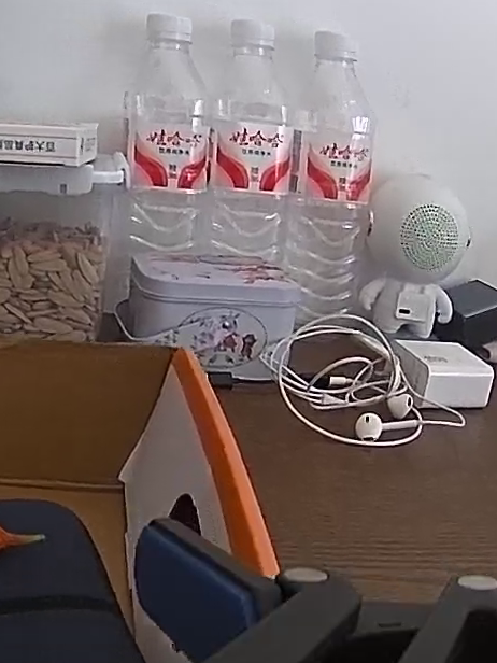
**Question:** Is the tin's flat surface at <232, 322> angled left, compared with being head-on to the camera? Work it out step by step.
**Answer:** Normal (right, down, forward): x=0.34, y=0.20, z=-0.92
Result: No.

